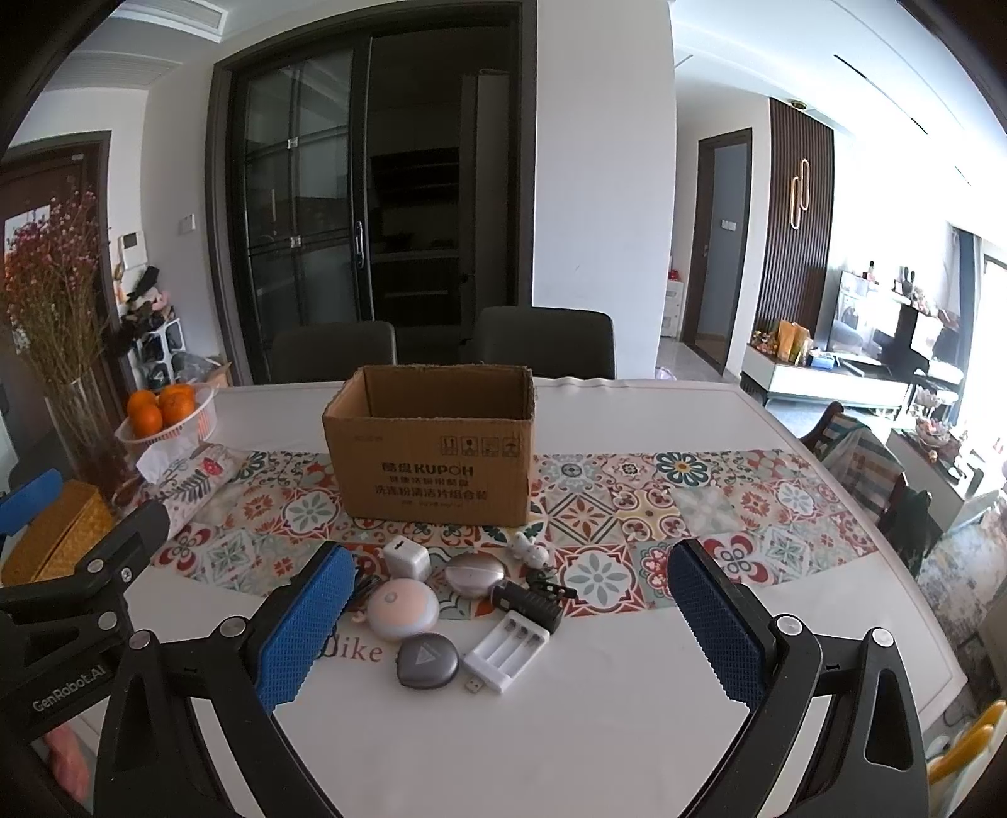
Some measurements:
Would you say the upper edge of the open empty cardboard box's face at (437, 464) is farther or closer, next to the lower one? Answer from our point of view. closer
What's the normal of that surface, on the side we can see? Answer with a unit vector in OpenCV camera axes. x=-0.04, y=0.48, z=-0.88
